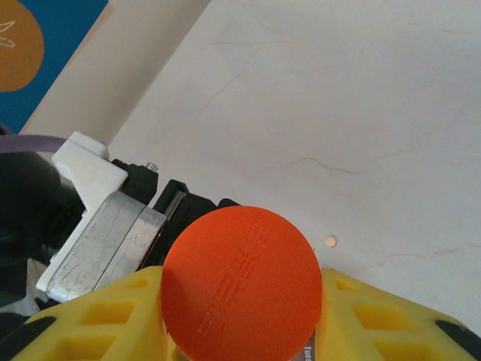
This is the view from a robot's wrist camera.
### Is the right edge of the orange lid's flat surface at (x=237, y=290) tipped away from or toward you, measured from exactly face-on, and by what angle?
0°

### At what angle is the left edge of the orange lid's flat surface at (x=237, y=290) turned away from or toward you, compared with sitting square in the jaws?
0°

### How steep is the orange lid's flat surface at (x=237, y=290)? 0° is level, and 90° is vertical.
29°

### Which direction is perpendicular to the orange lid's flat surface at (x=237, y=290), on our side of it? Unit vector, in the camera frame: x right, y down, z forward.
(0.01, -0.33, -0.94)

